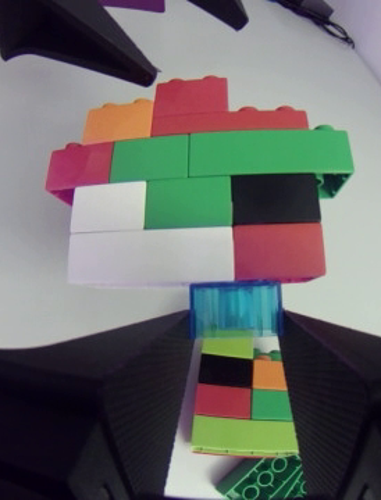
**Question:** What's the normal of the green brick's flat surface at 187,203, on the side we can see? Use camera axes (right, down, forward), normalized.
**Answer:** [-0.15, -0.20, -0.97]

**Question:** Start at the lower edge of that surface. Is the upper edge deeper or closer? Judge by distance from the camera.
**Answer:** deeper

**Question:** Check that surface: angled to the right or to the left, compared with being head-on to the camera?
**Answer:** left

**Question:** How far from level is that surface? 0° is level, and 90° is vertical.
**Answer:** 28°

